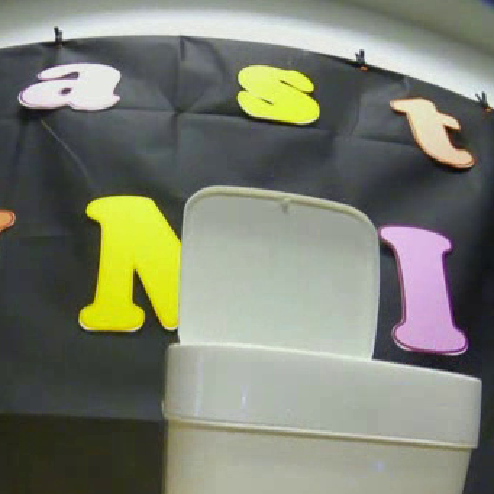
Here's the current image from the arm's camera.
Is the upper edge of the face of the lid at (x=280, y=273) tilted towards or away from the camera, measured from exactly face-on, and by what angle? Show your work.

Normal (right, down, forward): (0.12, -0.20, -0.97)
Result: 8 degrees away.

